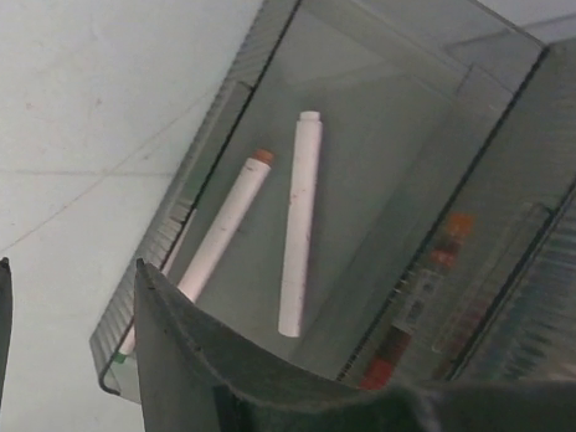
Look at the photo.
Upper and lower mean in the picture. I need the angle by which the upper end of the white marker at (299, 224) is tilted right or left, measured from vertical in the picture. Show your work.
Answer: Ends: upper (310, 112); lower (288, 336)
Result: right by 6 degrees
